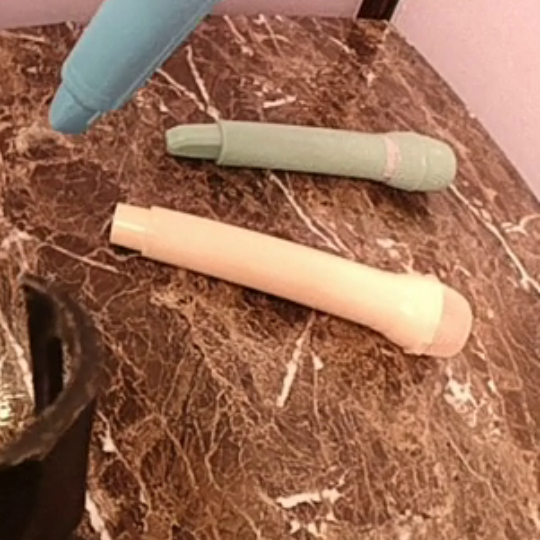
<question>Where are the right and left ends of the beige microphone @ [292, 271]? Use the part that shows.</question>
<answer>[469, 332] and [113, 221]</answer>
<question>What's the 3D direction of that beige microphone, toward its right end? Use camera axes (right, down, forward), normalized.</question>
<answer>[0.95, 0.27, 0.17]</answer>
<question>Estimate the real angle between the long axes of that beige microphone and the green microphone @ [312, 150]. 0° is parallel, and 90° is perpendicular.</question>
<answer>18°</answer>
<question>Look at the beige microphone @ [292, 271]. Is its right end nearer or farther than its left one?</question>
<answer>farther</answer>
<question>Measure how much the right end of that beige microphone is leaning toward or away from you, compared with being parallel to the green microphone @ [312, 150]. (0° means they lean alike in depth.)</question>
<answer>11° toward me</answer>
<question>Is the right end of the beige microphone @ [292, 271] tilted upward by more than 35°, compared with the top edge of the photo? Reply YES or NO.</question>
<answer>NO</answer>
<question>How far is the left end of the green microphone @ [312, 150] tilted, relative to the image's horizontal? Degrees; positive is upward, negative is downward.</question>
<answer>5</answer>
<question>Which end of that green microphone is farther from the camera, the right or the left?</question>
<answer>the right end</answer>
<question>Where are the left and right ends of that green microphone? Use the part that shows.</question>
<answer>[167, 141] and [456, 167]</answer>
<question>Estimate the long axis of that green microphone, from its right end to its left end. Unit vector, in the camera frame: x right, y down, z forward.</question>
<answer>[-0.94, -0.02, -0.35]</answer>
